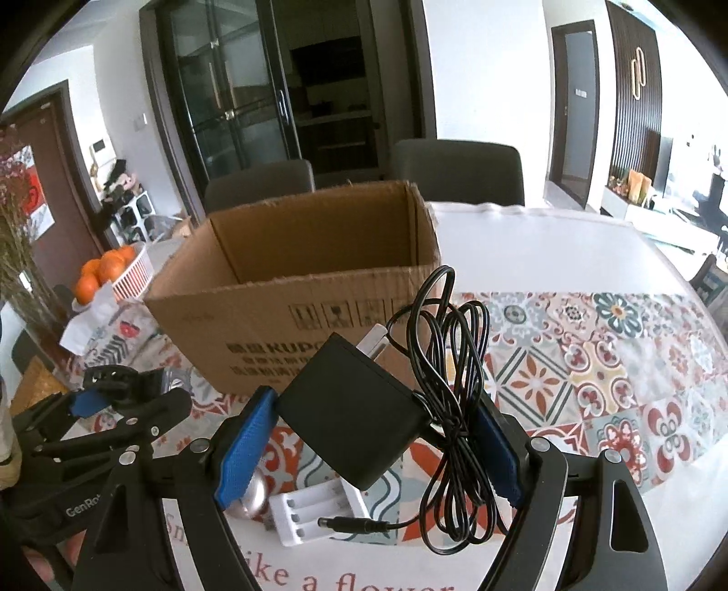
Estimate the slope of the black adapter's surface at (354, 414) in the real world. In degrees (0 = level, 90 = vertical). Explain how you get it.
Normal (right, down, forward): [-0.25, -0.39, -0.89]
Up: [-0.13, -0.75, -0.65]
Result: 26°

